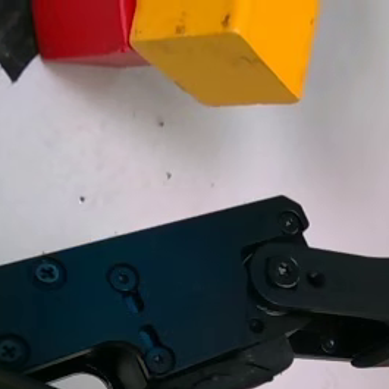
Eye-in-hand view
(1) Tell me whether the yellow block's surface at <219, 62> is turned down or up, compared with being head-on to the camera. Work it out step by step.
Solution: Normal (right, down, forward): x=-0.21, y=0.94, z=-0.27
Result: down
